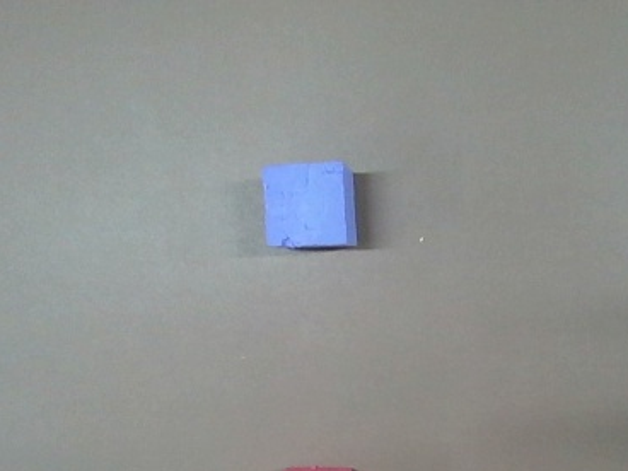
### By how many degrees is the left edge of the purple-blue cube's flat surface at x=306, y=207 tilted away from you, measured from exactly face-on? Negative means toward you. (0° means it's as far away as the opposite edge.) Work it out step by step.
Normal (right, down, forward): (-0.21, -0.04, -0.98)
Result: 13

